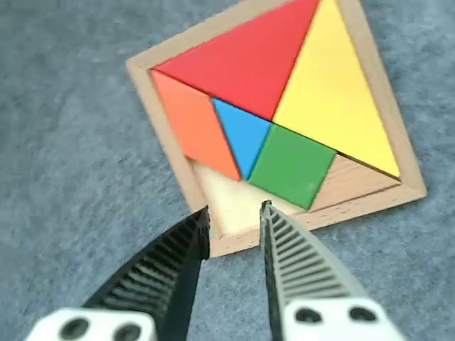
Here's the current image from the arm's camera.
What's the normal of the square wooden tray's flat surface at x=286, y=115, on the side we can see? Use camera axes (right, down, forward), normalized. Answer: x=-0.18, y=0.18, z=-0.97
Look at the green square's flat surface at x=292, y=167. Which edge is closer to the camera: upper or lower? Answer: the upper edge
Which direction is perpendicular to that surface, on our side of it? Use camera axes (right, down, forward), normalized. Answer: x=-0.17, y=0.17, z=-0.97
